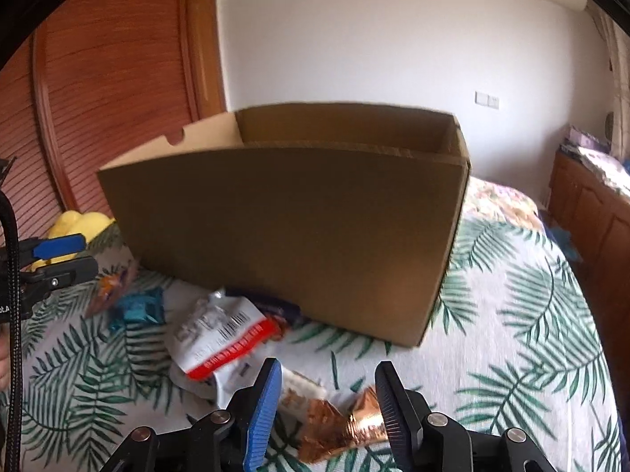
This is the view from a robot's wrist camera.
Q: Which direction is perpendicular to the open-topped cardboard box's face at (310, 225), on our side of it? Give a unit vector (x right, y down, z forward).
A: [-0.40, 0.55, -0.74]
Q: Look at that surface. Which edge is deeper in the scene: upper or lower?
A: Lower.
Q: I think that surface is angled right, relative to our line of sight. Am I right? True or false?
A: False.
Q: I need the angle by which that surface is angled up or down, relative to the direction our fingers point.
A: Down by 33 degrees.
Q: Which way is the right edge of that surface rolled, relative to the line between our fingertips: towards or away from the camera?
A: Towards.
